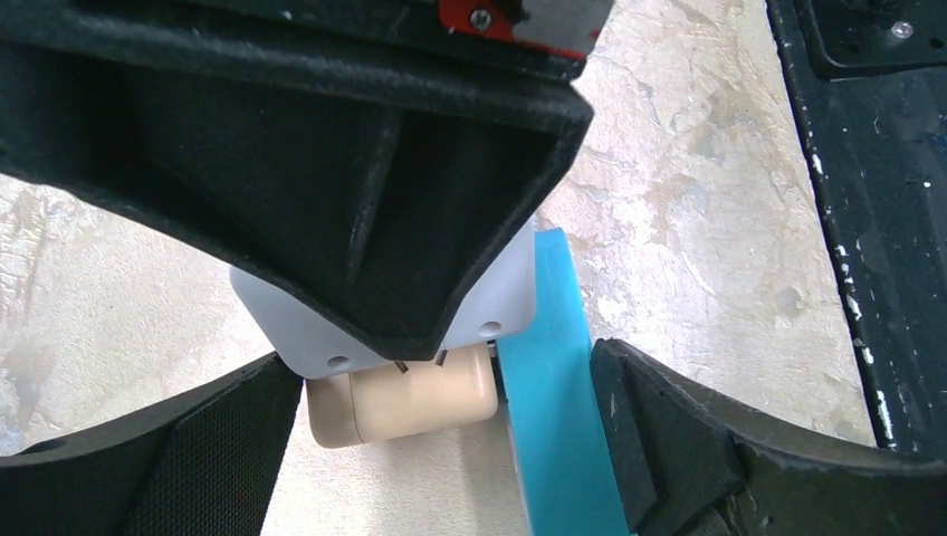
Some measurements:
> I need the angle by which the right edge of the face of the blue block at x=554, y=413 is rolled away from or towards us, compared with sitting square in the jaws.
towards by 3 deg
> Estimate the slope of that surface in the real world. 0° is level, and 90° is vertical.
2 deg
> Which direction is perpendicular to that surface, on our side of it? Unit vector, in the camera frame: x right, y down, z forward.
[-0.05, -0.27, -0.96]
